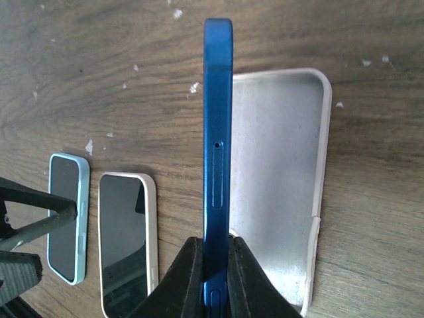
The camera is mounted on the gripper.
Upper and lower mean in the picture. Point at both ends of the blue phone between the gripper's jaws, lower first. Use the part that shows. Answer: 215,317 and 217,18
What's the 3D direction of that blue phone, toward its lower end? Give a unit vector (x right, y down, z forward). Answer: [-0.01, 0.99, 0.13]
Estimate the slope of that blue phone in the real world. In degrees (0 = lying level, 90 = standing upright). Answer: 5 degrees.
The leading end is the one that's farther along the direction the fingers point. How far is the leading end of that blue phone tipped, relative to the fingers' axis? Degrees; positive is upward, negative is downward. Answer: 73
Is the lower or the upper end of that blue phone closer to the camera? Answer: Upper.
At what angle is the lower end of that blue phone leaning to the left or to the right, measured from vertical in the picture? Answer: 0 degrees.
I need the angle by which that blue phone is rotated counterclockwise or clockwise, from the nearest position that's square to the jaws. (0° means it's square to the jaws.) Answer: 0 degrees.
